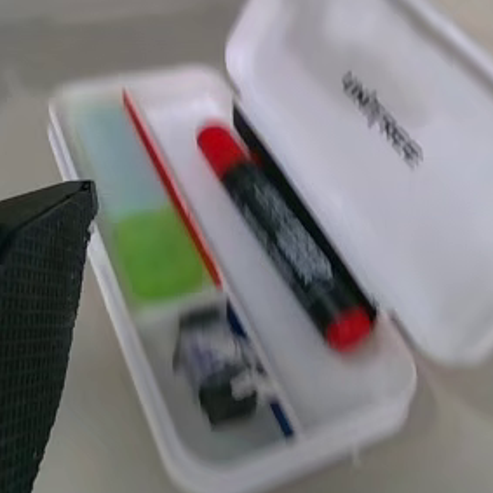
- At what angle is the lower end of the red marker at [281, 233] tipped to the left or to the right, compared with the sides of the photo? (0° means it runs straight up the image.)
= 36 deg to the right
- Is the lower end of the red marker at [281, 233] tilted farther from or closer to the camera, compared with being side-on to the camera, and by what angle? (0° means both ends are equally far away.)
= 36 deg closer to the camera
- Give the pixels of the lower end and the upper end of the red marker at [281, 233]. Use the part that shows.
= [359, 342] and [205, 127]
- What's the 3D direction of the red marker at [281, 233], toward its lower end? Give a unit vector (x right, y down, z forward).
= x=0.45, y=0.68, z=-0.58
